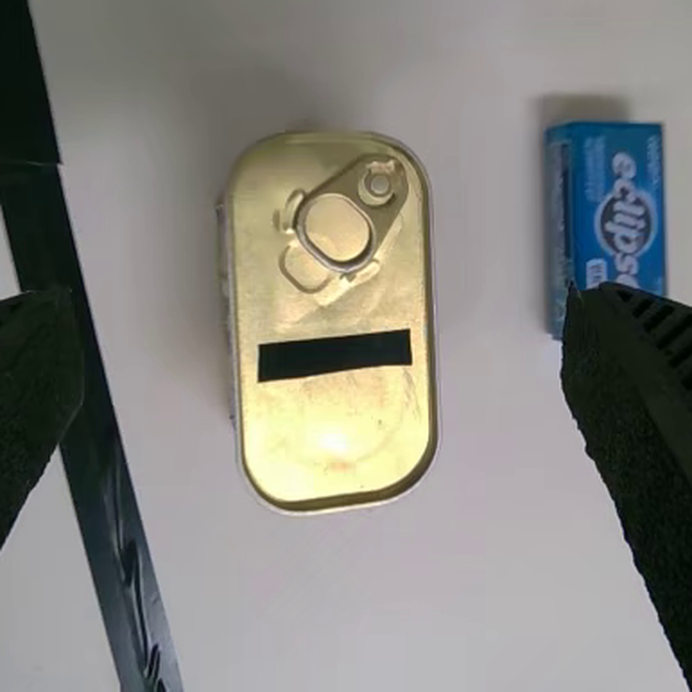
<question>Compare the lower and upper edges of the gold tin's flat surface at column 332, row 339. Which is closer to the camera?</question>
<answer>upper</answer>
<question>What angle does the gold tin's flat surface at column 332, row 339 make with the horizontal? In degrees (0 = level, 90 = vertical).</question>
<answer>2 deg</answer>
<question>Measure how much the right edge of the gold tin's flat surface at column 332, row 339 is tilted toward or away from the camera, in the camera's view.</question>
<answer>11 deg away</answer>
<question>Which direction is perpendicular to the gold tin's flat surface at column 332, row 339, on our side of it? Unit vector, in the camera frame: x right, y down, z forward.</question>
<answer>x=0.20, y=0.15, z=-0.97</answer>
